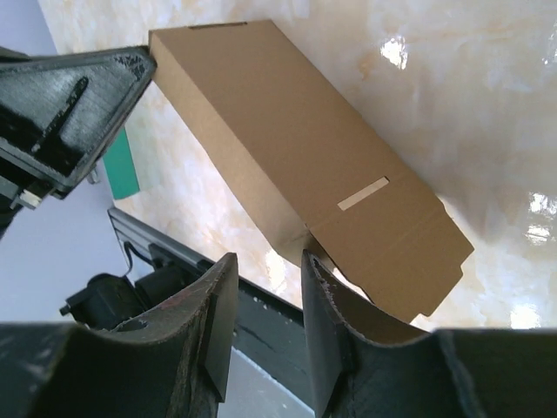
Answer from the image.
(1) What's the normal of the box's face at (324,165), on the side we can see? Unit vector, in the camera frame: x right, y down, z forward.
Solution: (0.34, -0.50, -0.80)
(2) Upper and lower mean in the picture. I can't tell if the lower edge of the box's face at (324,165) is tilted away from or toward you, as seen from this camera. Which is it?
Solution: toward
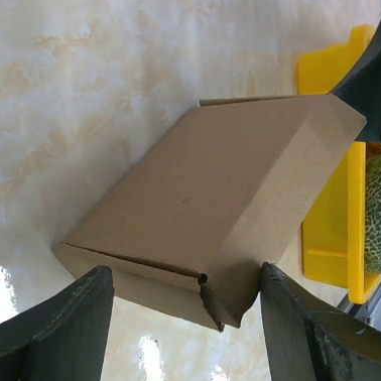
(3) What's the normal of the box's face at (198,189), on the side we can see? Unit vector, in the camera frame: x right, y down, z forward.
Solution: (-0.38, -0.77, -0.51)
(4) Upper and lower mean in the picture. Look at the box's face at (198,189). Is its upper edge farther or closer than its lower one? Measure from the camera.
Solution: farther
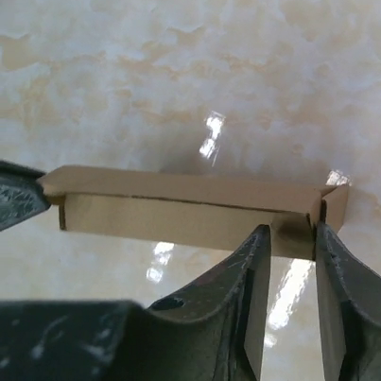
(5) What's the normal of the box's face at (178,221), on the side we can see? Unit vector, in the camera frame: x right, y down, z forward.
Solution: (-0.51, 0.39, -0.77)
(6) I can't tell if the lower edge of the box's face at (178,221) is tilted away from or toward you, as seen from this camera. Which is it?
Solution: away
